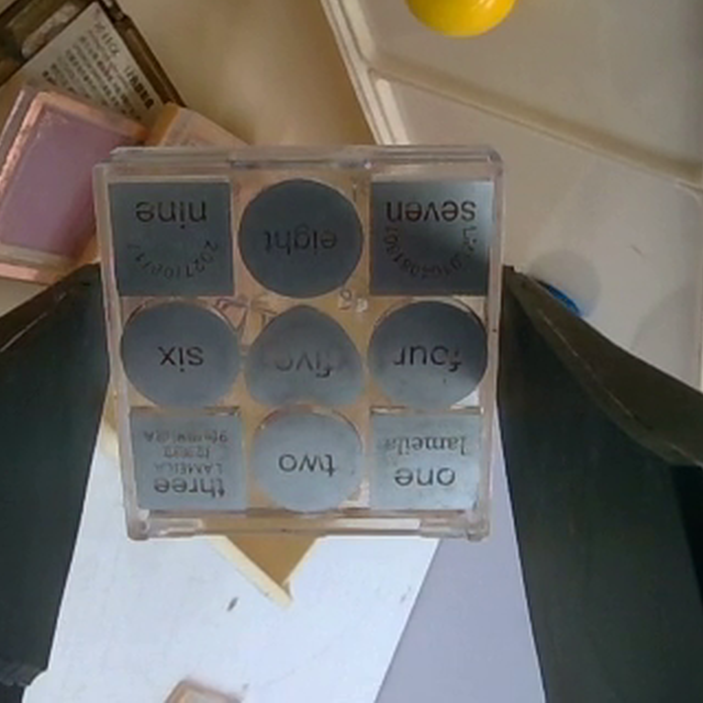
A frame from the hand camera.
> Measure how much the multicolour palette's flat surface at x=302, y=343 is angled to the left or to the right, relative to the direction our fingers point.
Left by 1°
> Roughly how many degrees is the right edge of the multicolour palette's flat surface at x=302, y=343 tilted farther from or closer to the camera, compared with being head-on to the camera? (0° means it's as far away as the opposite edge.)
Closer by 3°
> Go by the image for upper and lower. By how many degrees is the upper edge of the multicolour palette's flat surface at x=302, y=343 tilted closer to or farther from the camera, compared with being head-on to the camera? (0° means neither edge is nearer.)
Closer by 21°
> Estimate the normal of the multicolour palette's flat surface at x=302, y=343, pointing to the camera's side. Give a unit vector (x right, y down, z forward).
(0.00, 0.37, -0.93)
